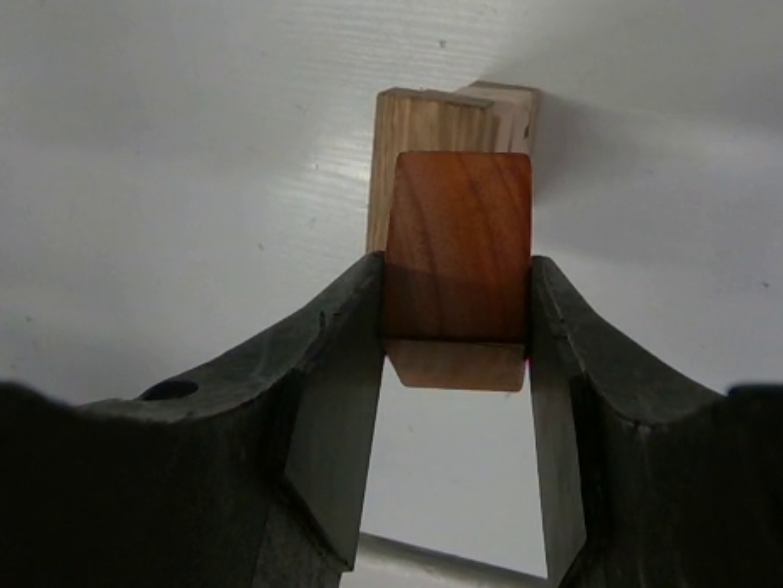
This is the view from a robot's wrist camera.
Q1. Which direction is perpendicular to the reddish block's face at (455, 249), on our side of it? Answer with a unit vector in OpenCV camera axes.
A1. [-0.17, -0.11, -0.98]

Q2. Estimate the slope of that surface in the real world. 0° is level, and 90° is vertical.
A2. 30°

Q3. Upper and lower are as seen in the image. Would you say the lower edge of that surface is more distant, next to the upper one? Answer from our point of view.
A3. no

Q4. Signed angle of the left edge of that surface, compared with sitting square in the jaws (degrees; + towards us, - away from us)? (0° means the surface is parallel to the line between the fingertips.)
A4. -1

